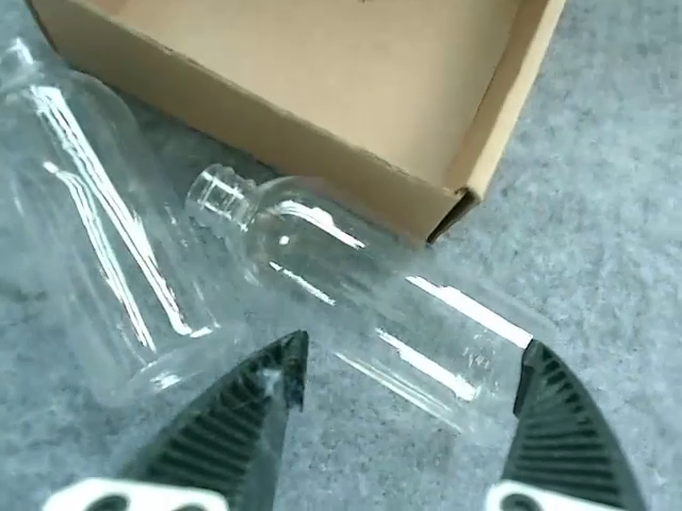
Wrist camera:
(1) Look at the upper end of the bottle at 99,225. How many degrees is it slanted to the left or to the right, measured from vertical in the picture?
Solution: Left by 21°
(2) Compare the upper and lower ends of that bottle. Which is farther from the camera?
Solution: Upper
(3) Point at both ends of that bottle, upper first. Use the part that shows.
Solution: 29,37 and 162,389
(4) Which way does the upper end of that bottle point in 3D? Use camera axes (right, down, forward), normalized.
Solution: x=-0.44, y=-0.87, z=0.23
